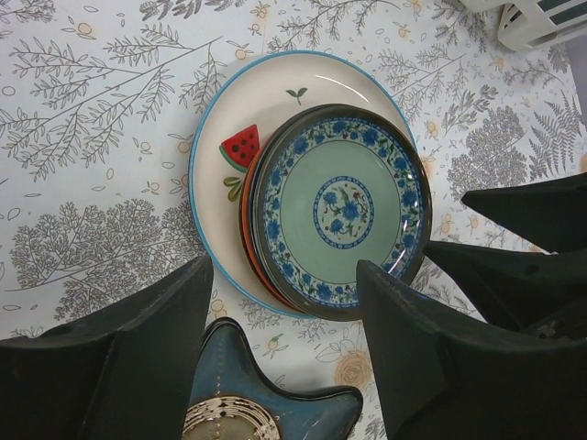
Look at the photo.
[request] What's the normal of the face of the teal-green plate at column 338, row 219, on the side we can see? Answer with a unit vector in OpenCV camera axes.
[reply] x=0.45, y=0.02, z=-0.89
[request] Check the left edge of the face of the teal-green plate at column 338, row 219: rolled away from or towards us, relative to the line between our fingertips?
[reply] towards
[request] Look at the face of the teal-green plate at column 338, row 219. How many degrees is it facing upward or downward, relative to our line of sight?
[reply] down by 2 deg
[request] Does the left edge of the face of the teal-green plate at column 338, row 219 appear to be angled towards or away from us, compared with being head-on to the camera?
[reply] towards
